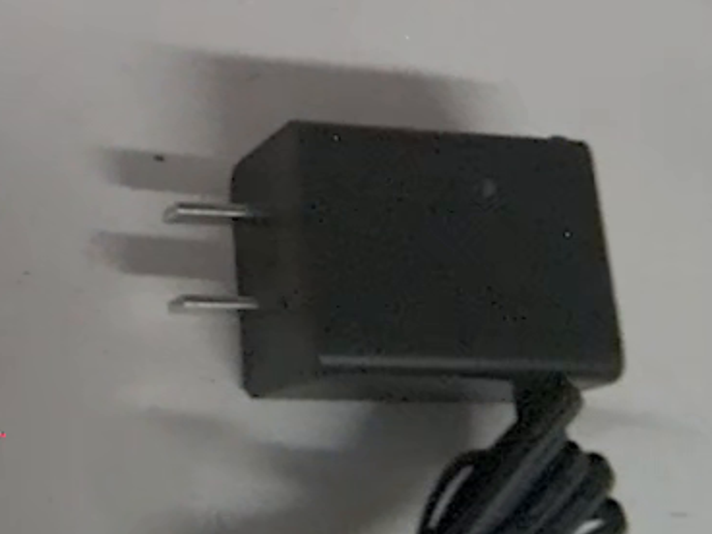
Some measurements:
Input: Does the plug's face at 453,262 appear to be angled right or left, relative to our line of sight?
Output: Right.
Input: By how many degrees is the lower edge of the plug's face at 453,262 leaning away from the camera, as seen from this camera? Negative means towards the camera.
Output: -16
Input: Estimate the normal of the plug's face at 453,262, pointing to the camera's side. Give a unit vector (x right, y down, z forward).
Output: [0.47, -0.22, -0.85]
